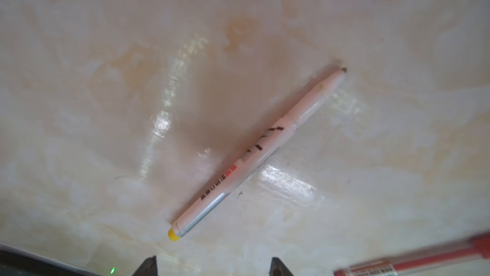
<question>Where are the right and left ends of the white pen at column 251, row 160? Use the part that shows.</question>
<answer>column 346, row 69 and column 169, row 237</answer>
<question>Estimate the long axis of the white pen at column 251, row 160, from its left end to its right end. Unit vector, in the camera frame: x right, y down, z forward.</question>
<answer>(0.71, -0.68, -0.18)</answer>
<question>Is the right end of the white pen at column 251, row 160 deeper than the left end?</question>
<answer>nope</answer>
